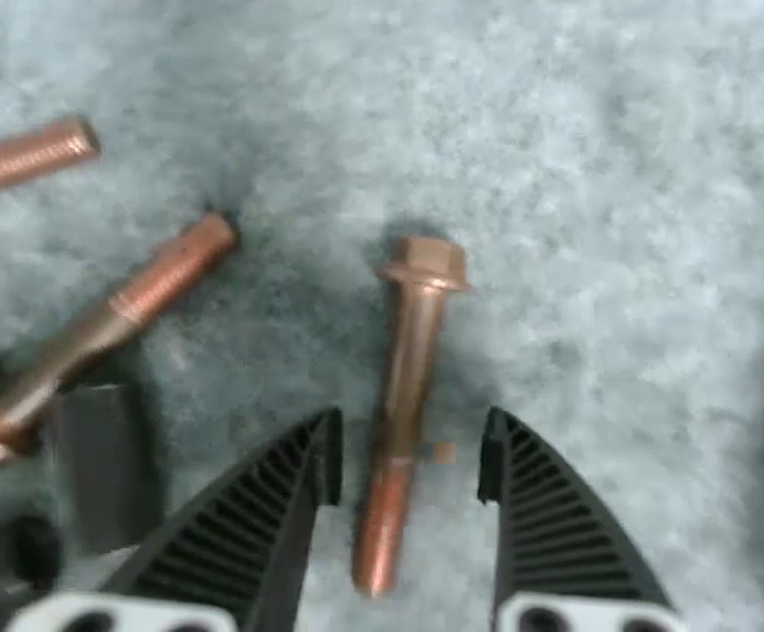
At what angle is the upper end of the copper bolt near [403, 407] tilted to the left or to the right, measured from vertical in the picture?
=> Right by 10 deg
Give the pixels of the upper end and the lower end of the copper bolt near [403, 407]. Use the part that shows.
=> [432, 236] and [371, 595]
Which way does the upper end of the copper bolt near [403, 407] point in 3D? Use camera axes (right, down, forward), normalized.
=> [0.17, -0.98, -0.05]
